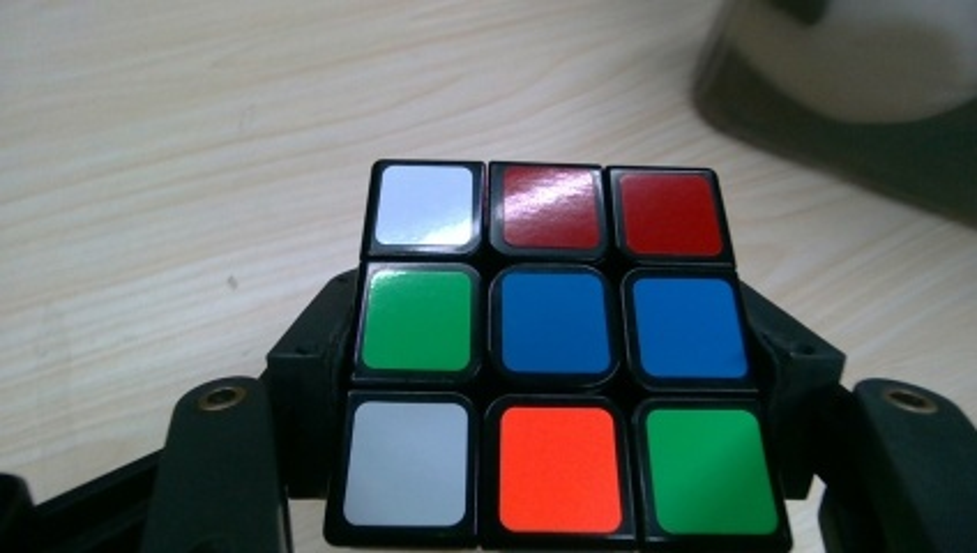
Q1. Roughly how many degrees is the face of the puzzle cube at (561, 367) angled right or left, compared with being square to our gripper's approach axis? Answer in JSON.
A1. {"direction": "left", "degrees": 1}

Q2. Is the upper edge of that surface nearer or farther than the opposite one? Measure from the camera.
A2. Farther.

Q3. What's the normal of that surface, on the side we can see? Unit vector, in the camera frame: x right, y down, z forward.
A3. [-0.02, -0.44, -0.90]

